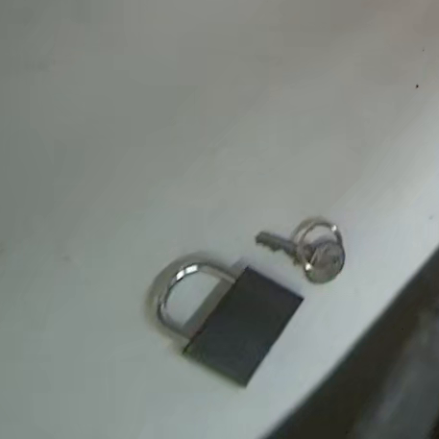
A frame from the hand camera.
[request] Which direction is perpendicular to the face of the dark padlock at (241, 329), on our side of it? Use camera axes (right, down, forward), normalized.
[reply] x=0.03, y=-0.28, z=-0.96
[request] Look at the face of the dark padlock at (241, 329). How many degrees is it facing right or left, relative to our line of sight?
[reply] 3° right.
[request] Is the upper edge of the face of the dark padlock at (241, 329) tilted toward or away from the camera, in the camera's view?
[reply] Away from the camera.
